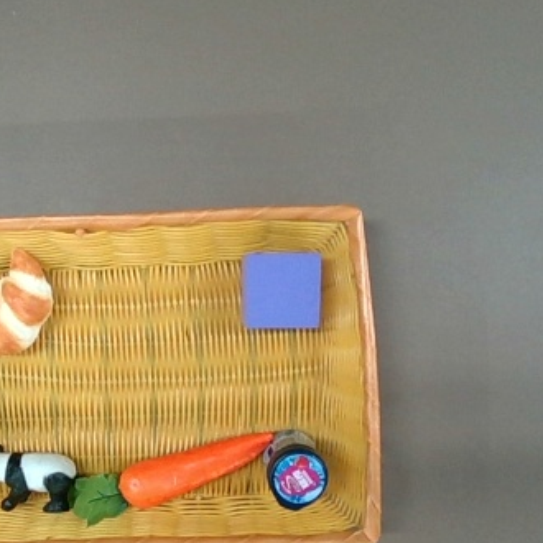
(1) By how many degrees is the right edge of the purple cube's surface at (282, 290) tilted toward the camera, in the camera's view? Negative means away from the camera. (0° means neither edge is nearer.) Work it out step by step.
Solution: Normal (right, down, forward): x=0.06, y=-0.04, z=-1.00
Result: -4
